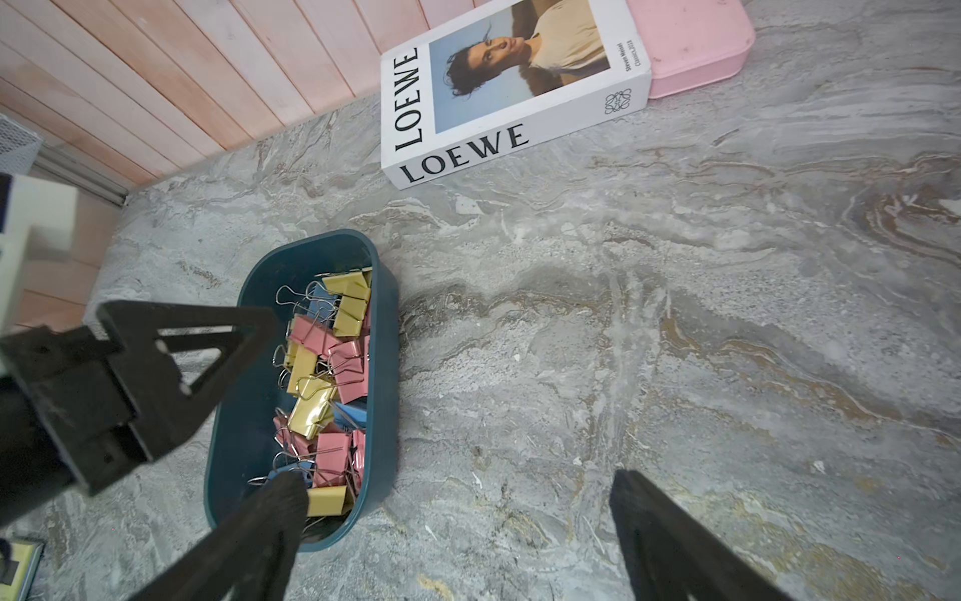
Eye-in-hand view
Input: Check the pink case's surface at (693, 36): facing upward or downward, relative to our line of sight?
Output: Up
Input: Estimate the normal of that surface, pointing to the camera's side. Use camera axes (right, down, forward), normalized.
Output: (-0.24, -0.28, -0.93)
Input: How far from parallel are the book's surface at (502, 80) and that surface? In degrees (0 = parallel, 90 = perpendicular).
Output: 3°
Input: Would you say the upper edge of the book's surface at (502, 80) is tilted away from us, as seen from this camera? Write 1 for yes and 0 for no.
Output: 1
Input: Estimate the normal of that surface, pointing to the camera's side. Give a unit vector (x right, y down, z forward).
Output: (-0.28, -0.31, -0.91)
